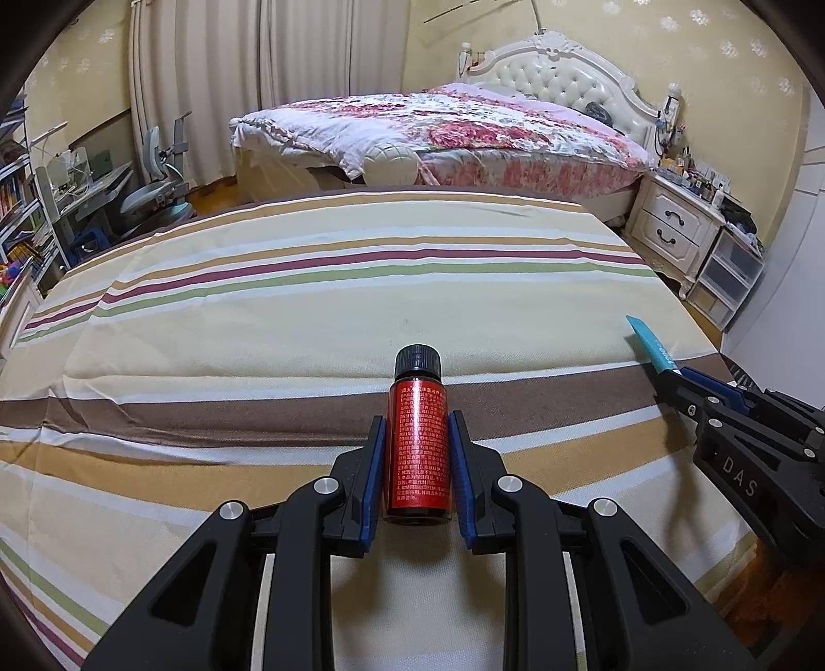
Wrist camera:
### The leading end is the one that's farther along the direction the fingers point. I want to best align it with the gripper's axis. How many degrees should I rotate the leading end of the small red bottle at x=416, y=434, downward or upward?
turn it 33 deg down

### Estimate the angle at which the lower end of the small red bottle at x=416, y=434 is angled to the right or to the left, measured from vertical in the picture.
2 deg left

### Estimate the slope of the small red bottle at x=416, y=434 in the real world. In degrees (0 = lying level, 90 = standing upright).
1 deg

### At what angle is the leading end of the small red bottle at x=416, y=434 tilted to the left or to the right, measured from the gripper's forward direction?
2 deg right

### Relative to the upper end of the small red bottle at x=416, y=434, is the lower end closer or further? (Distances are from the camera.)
closer

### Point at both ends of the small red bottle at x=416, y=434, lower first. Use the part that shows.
x=413, y=522 and x=419, y=344

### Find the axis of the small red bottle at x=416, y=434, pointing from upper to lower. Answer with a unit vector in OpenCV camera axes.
x=-0.04, y=0.72, z=-0.70

